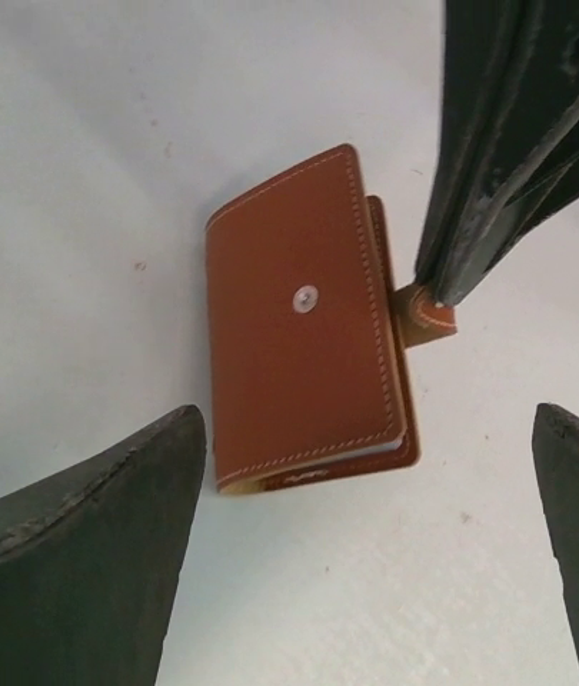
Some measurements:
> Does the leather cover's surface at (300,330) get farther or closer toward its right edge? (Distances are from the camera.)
closer
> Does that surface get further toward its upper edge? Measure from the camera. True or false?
true
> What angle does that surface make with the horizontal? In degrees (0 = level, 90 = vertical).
51°
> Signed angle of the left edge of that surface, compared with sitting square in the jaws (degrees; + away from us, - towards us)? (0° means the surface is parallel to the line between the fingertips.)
30
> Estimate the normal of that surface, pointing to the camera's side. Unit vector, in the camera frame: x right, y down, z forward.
[-0.61, -0.25, -0.76]
